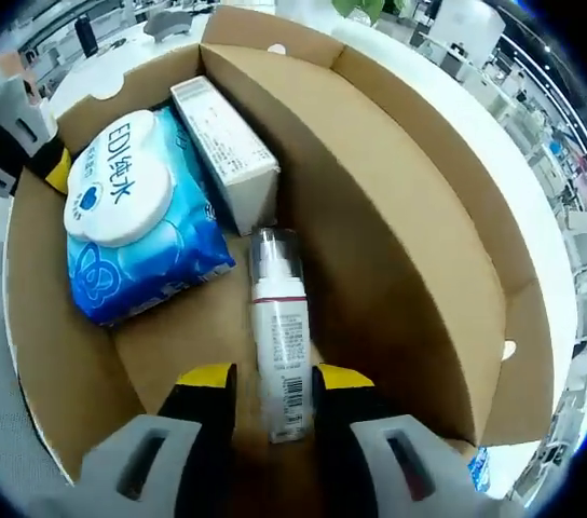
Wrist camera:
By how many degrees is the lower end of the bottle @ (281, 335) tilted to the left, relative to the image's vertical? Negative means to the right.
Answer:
-4
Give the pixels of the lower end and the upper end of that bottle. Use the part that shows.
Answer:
(288, 441) and (273, 227)
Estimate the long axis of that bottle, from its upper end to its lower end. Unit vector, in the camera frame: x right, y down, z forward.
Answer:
x=0.10, y=0.96, z=-0.25
